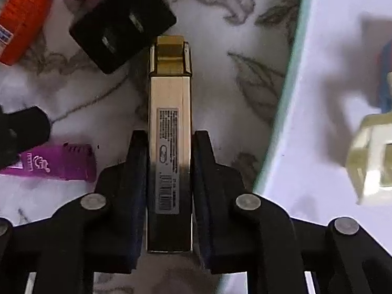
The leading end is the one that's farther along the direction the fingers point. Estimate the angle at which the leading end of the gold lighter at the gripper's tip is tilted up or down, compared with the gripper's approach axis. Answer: 53 degrees up.
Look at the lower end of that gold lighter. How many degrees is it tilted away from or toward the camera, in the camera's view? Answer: 6 degrees toward the camera.
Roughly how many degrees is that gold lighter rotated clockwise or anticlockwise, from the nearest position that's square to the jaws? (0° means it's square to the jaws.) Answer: 1 degree anticlockwise.
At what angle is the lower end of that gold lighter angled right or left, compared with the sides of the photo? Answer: 1 degree right.
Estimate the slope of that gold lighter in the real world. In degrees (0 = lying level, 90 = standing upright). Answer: 5 degrees.
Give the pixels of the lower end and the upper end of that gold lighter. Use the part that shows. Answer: column 172, row 252 and column 168, row 36
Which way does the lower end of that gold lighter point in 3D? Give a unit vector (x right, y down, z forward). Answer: (0.04, 1.00, -0.09)
